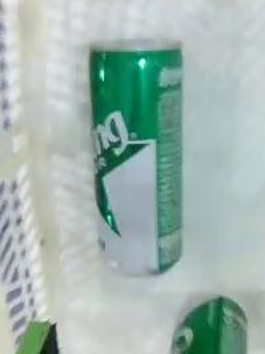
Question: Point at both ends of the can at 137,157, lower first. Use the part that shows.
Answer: 143,273 and 134,40

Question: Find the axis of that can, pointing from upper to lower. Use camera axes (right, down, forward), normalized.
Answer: x=0.04, y=0.93, z=0.37

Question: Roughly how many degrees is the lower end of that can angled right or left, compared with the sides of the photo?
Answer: 2 degrees right

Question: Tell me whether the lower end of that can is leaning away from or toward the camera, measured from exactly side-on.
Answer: away

